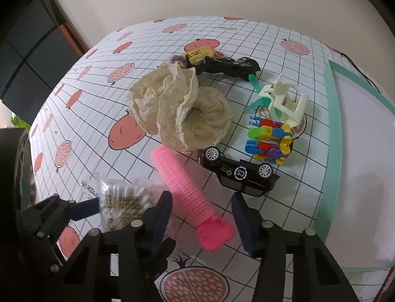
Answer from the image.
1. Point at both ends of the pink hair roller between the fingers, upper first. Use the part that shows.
(157, 147) and (222, 246)
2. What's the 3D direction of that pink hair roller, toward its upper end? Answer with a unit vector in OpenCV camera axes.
[-0.55, -0.75, 0.36]
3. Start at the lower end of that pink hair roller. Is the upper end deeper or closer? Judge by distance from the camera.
Deeper
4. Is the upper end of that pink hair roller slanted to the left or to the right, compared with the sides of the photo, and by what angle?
Left by 33°
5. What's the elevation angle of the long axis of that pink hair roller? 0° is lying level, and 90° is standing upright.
4°
